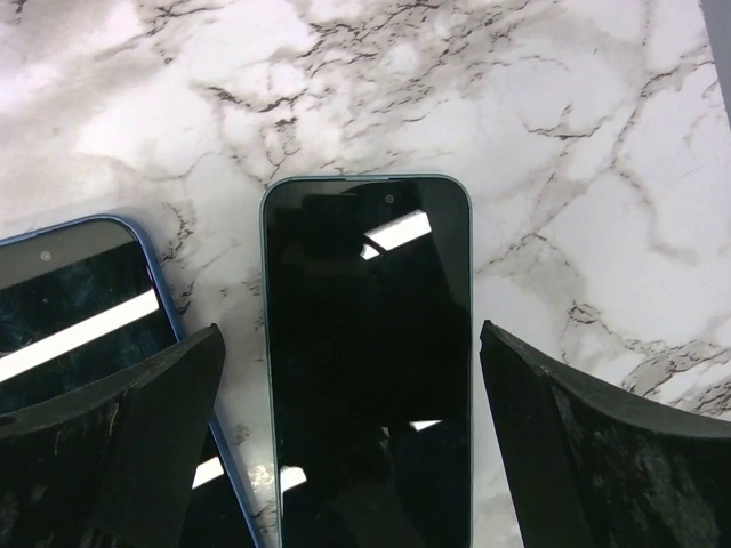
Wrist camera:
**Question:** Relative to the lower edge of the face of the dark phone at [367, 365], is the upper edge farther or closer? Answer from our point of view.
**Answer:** Closer

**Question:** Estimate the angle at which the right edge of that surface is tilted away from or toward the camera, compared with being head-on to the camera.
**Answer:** 9 degrees away

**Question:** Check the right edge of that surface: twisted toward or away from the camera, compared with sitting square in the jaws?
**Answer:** Away

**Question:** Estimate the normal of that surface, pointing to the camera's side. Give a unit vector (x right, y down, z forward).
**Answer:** [0.14, 0.11, -0.98]

